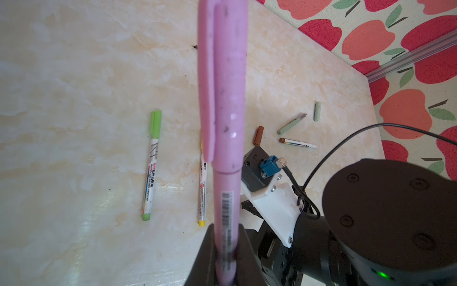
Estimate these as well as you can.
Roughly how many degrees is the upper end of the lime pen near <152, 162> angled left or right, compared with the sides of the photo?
Right by 6 degrees

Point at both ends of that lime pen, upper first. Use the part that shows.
<157, 110> and <146, 220>

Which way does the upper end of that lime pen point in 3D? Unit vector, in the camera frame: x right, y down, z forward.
(-0.02, -0.97, 0.24)

